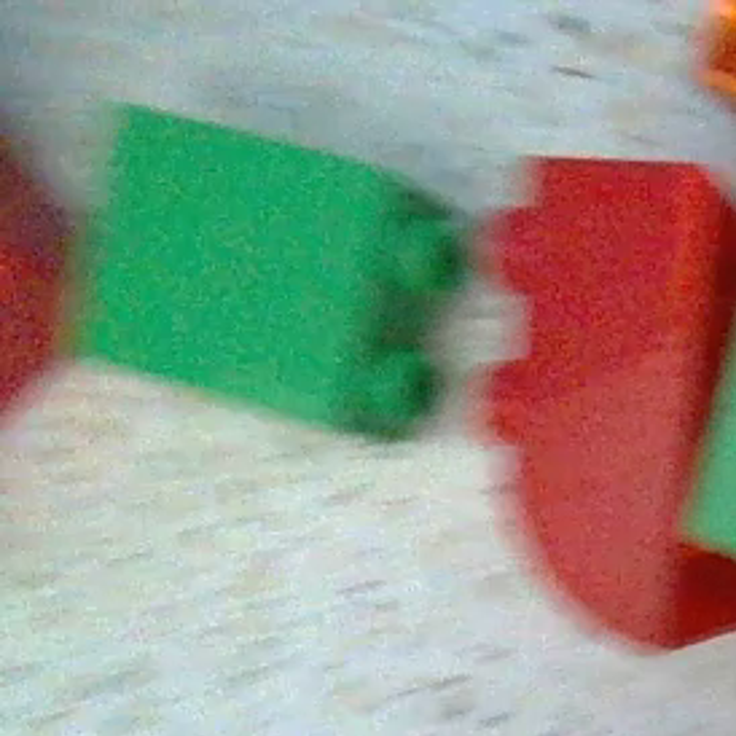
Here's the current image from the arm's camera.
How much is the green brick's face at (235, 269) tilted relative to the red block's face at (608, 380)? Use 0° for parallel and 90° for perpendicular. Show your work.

Normal (right, down, forward): x=-0.56, y=-0.10, z=-0.82
Other normal: x=-0.60, y=-0.11, z=-0.79
Result: 3°

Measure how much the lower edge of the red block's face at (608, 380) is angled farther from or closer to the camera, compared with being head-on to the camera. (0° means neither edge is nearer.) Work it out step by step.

Normal (right, down, forward): x=-0.60, y=-0.11, z=-0.79
Result: closer by 8°

